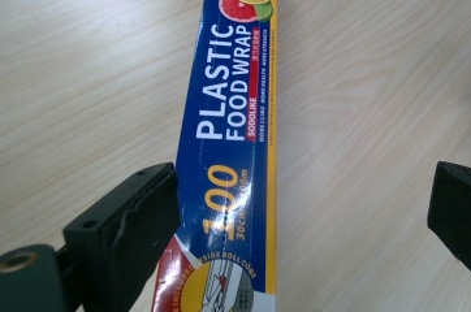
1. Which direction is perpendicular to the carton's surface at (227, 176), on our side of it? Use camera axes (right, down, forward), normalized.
[0.01, -0.42, -0.91]
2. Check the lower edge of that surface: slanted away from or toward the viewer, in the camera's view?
toward the viewer
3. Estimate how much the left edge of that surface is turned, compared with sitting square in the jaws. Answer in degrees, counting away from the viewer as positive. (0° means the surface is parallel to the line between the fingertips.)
-8
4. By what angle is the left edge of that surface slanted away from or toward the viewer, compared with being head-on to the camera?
away from the viewer by 1 degree
